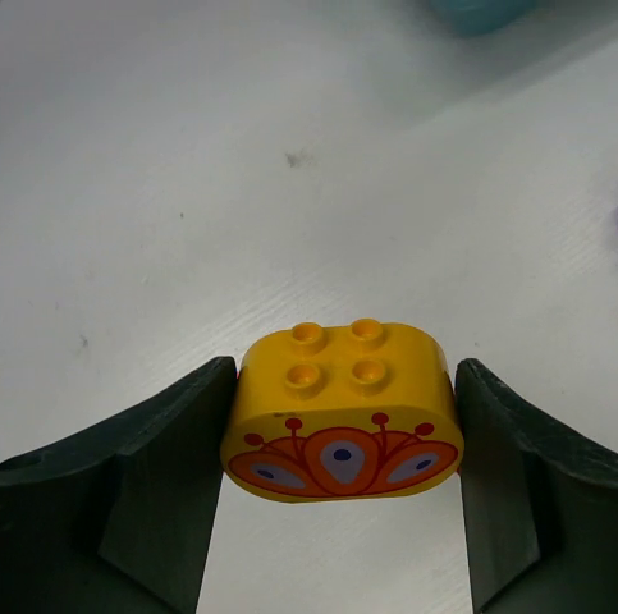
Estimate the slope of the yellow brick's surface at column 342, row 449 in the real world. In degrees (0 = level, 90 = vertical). 44 degrees
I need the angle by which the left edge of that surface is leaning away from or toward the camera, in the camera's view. Away from the camera by 1 degree
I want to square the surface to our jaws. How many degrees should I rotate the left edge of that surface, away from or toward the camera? Turn it away from the camera by 1 degree
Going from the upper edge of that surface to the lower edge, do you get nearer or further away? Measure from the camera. Further away
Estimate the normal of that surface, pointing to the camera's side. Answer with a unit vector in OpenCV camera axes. (-0.06, 0.55, -0.83)
